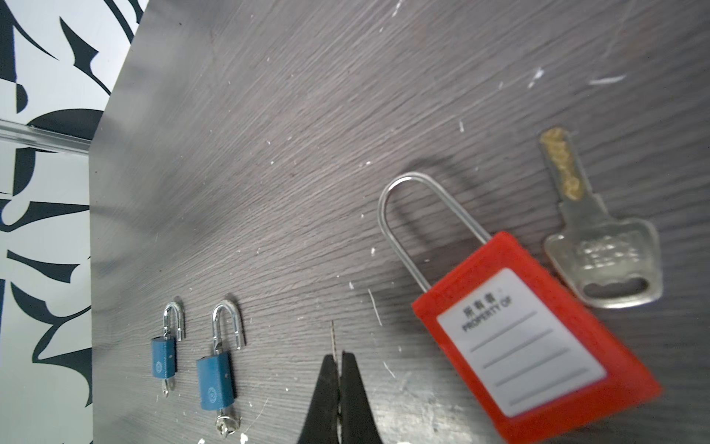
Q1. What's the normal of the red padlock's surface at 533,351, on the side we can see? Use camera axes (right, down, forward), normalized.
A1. (-0.55, -0.04, -0.83)

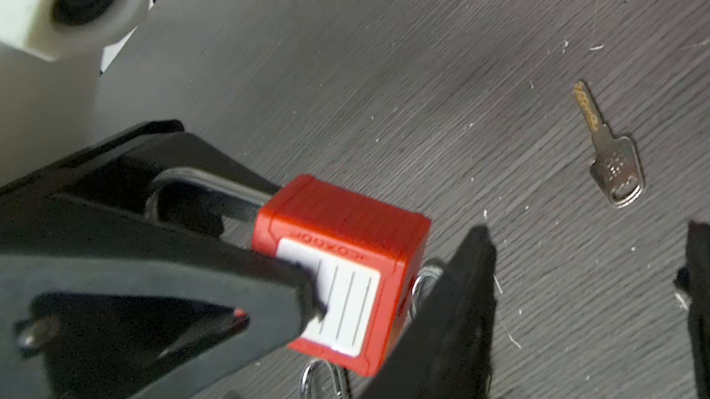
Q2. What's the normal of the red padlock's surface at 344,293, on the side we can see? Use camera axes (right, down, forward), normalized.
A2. (-0.44, 0.48, -0.76)

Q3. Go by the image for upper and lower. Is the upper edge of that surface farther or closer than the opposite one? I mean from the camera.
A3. Closer.

